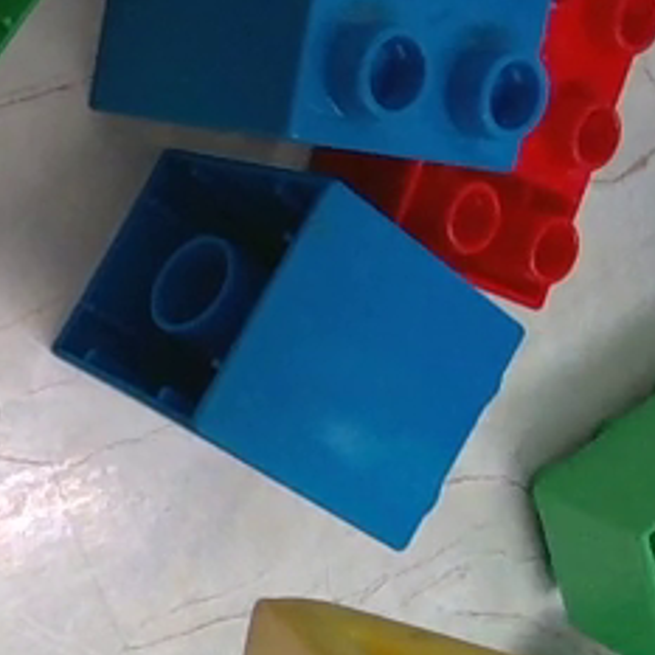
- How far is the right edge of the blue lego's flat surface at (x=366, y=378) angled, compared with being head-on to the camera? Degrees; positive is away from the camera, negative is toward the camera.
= 45
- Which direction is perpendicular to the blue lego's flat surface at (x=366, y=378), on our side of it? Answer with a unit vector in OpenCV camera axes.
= (0.66, 0.24, -0.71)
